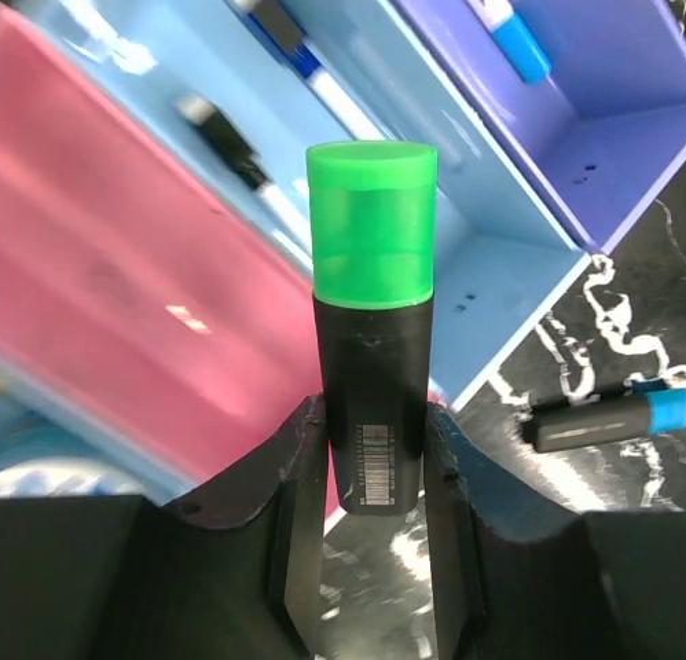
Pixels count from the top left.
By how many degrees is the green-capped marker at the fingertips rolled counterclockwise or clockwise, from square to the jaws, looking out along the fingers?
1° CCW

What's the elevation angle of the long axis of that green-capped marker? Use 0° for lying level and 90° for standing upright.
13°

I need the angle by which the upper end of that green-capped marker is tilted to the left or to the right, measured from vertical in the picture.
1° left

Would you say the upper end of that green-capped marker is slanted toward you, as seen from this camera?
Yes

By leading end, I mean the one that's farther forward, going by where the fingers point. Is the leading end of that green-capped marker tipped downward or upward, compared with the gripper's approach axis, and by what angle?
73° up

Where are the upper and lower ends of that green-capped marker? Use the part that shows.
x=369, y=142 and x=376, y=514

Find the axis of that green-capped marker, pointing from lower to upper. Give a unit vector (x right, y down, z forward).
(-0.05, -0.85, -0.53)

